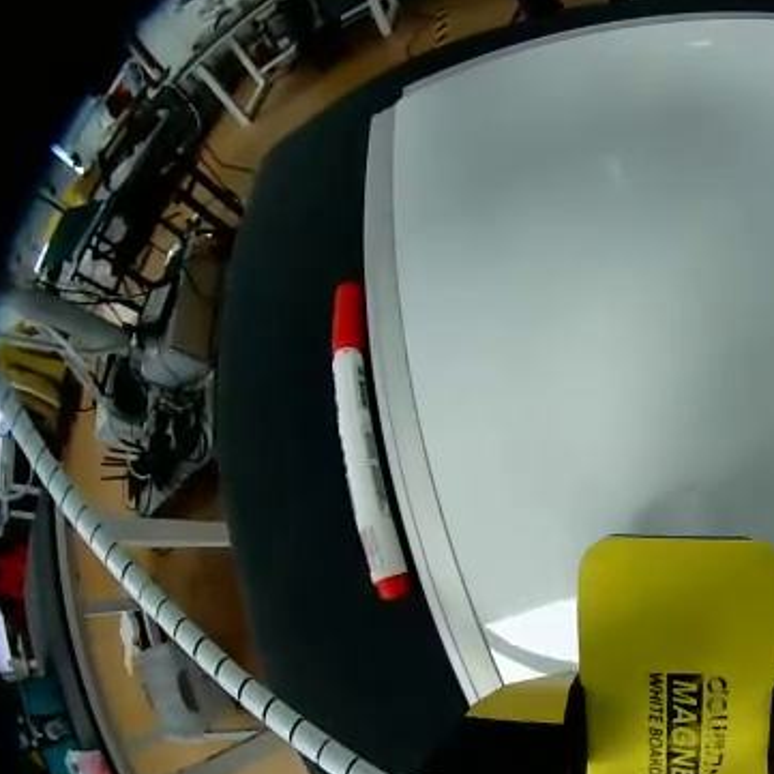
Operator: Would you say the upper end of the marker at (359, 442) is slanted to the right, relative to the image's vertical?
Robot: no
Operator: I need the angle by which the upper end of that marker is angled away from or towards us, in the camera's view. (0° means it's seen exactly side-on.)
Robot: 24° away
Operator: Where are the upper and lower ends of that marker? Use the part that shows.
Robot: (346, 282) and (397, 598)
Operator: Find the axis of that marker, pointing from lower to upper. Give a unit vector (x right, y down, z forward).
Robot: [-0.16, -0.87, 0.46]
